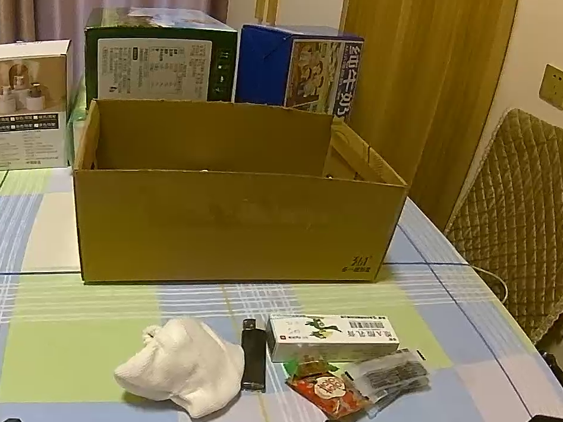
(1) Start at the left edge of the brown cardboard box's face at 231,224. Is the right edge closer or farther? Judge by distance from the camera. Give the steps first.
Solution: Normal (right, down, forward): (0.27, 0.54, -0.80)
Result: Farther.
